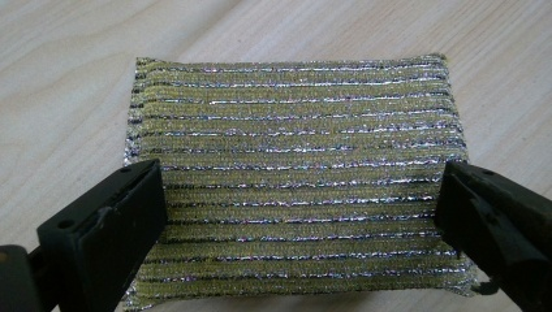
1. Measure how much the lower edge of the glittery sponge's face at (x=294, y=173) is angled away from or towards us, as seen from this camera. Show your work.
Normal (right, down, forward): x=0.01, y=-0.20, z=-0.98
Result: towards us by 8 degrees
